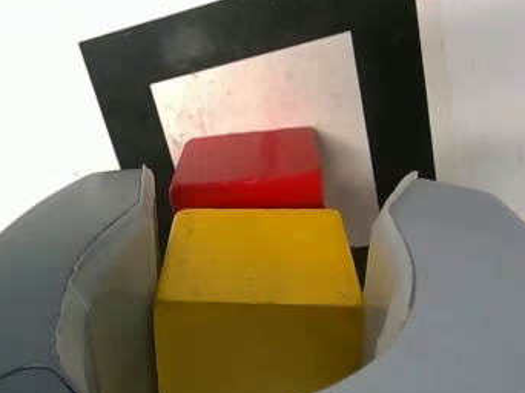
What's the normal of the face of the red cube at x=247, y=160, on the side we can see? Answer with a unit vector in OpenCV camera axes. (-0.08, -0.91, -0.41)
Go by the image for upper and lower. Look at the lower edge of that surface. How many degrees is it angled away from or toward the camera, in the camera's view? toward the camera by 69°
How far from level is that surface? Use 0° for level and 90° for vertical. 89°
